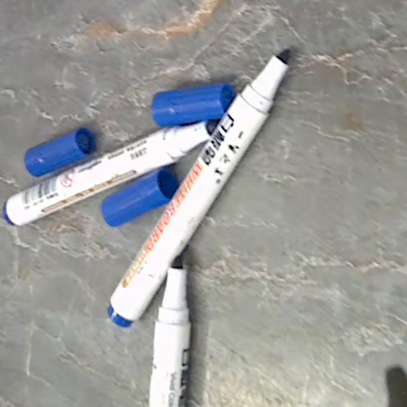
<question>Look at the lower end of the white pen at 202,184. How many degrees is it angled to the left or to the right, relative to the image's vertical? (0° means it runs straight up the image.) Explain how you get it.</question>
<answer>Ends: lower 115,323; upper 285,52
Result: 32° left.</answer>
